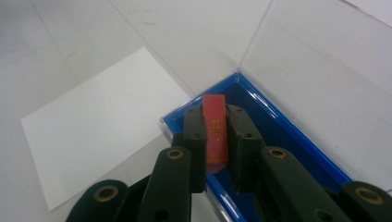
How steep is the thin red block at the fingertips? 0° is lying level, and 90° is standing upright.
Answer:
1 degree.
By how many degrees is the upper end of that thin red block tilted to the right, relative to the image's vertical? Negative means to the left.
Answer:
-3
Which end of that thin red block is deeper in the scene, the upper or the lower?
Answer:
Upper.
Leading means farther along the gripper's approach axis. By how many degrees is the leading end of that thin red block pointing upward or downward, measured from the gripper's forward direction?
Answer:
45 degrees up.
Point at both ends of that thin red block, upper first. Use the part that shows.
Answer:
(215, 94) and (218, 172)
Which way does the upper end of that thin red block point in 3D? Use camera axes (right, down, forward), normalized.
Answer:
x=0.00, y=-0.89, z=0.45
